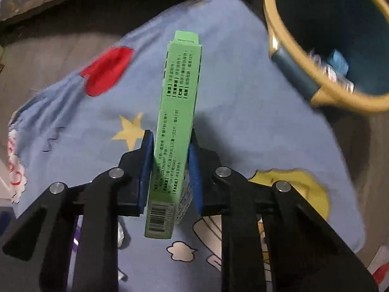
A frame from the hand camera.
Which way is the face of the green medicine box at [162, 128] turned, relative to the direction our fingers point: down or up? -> Up
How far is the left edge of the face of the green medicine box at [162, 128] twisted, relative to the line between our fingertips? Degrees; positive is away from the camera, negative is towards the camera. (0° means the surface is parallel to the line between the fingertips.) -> -1
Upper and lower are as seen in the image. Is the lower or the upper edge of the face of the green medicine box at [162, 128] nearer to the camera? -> Upper
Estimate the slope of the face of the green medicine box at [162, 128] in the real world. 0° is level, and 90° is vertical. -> 30 deg
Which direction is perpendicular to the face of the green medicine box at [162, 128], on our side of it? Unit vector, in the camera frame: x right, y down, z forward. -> x=0.16, y=0.29, z=-0.94
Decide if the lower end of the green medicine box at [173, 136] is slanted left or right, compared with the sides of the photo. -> Left
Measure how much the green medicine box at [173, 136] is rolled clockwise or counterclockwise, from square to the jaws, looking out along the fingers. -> Clockwise by 8 deg
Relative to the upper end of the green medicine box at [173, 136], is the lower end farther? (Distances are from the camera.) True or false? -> True
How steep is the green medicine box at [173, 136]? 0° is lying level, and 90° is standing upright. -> 18 deg
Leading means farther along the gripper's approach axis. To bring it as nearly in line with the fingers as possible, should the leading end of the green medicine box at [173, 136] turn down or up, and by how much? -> Turn it down by 75 deg
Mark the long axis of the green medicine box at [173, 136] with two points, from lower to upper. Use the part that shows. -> [157, 238] and [187, 31]
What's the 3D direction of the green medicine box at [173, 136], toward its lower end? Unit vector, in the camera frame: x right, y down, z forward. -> x=-0.15, y=0.95, z=0.27
